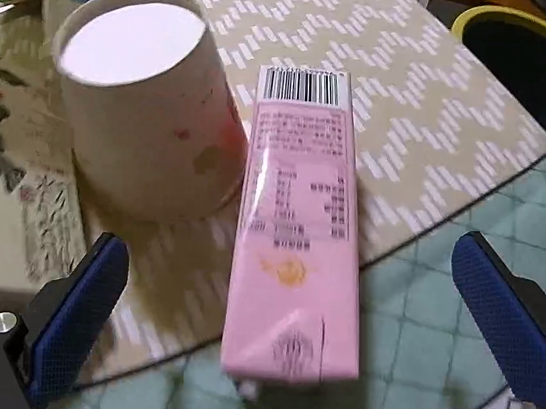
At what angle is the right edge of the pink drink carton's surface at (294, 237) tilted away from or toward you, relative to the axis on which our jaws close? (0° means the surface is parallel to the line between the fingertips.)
Away by 4°
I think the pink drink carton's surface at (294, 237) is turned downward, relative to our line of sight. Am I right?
Nope
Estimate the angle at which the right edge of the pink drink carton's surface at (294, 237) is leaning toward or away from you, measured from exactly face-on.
Away by 7°
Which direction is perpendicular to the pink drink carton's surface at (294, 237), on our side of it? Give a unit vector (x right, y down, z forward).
x=0.07, y=-0.45, z=-0.89
